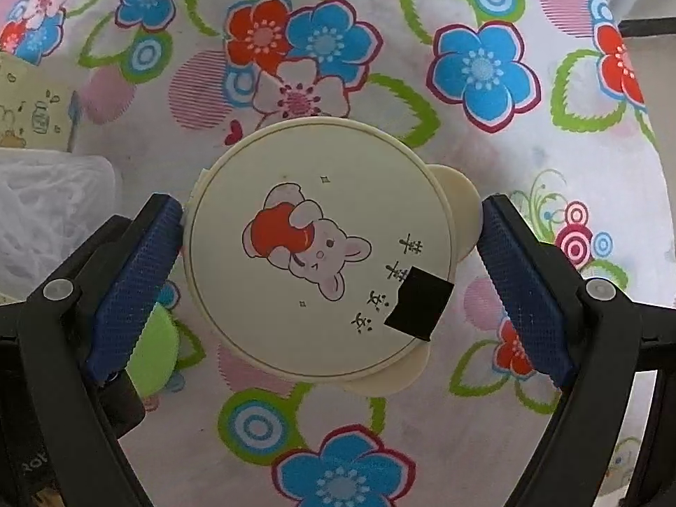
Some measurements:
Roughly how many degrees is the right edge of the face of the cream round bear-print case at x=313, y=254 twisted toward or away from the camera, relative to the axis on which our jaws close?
toward the camera by 2°
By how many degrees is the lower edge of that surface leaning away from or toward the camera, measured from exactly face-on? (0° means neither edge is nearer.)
away from the camera by 4°
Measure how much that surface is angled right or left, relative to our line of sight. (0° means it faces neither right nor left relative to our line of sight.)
left by 4°
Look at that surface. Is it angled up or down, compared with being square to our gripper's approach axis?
up
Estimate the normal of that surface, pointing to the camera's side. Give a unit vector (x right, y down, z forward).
x=-0.02, y=0.07, z=-1.00
